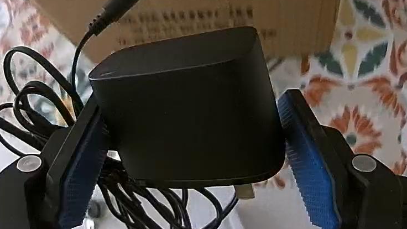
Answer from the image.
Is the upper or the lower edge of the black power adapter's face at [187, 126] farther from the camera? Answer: lower
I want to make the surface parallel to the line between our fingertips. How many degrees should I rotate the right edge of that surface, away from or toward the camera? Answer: turn it away from the camera by 13°
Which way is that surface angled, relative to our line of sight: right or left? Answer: left
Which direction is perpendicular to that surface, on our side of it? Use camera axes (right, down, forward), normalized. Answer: x=-0.20, y=0.45, z=-0.87
